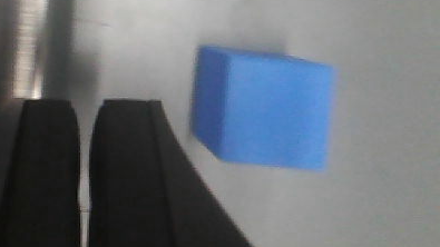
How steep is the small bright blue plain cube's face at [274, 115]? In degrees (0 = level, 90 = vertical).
1°

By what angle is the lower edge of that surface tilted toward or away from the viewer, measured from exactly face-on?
away by 12°

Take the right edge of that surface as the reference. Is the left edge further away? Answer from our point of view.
no

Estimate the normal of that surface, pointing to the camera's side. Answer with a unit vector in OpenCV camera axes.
(0.26, 0.22, -0.94)

